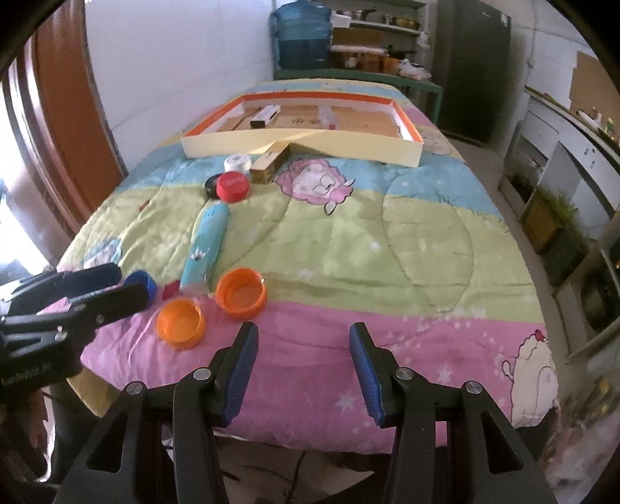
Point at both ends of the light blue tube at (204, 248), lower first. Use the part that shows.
(190, 295) and (221, 202)

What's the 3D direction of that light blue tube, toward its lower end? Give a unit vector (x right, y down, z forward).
(0.02, 0.75, -0.66)

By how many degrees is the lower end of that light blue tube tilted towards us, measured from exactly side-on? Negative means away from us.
40

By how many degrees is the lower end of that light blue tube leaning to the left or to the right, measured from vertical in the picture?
19 degrees left

